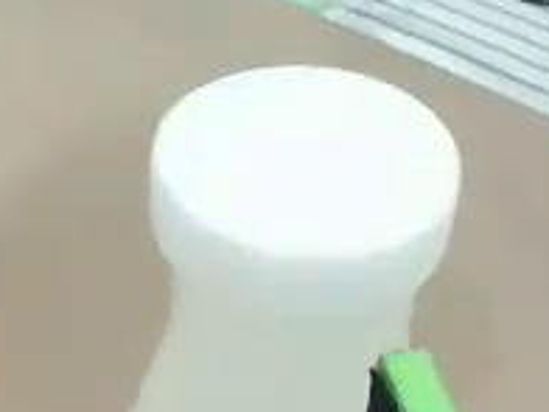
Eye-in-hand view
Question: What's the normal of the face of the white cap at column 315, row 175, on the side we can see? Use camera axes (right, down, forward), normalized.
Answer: (0.06, -0.77, -0.63)

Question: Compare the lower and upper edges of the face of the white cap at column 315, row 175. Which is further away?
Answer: Upper.

